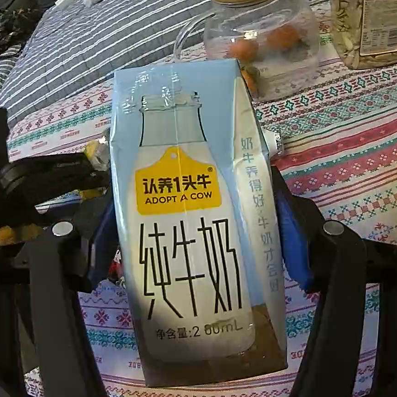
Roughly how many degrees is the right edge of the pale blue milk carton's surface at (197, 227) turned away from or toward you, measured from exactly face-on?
Away from me by 5°.

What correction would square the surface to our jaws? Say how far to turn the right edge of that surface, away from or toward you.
Turn it toward me by 5°.

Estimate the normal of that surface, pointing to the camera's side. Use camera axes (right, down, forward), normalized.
[0.08, -0.14, -0.99]

